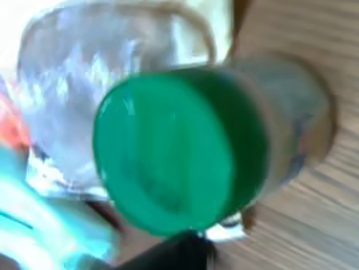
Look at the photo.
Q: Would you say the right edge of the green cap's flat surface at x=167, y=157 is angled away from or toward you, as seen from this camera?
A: toward
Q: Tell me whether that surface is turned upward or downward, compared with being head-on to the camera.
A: down
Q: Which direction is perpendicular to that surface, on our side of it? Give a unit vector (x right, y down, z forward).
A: (-0.69, 0.23, -0.68)
